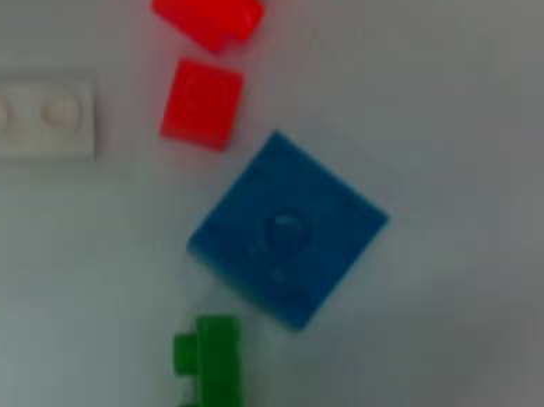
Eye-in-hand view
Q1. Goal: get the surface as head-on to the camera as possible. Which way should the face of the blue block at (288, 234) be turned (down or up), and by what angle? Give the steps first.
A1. Normal (right, down, forward): (0.22, -0.18, -0.96)
Result: Turn it 9° down.

